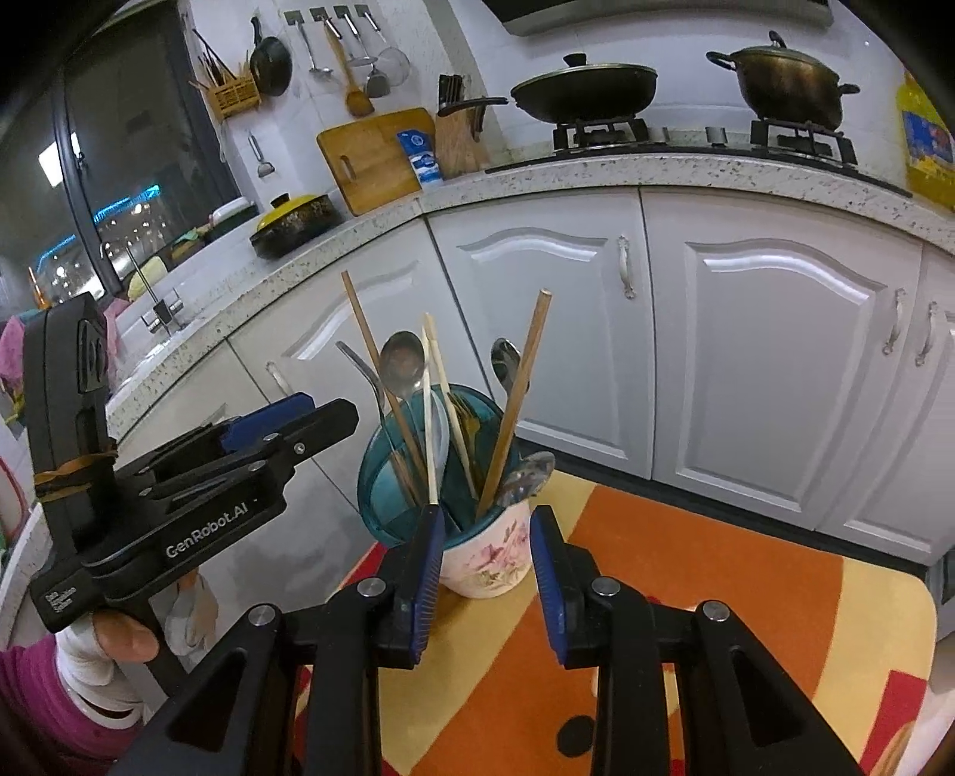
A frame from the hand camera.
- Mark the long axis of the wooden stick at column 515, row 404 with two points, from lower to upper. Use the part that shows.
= column 481, row 518 and column 546, row 290
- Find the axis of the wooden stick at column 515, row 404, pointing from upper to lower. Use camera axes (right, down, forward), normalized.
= [-0.17, 0.81, 0.56]
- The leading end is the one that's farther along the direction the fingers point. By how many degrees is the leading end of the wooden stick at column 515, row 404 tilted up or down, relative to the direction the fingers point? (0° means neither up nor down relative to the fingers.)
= down by 65 degrees
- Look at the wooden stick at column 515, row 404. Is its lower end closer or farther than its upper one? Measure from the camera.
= farther
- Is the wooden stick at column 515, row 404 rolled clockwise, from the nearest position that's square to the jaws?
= yes
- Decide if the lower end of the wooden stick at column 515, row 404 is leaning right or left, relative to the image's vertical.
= left
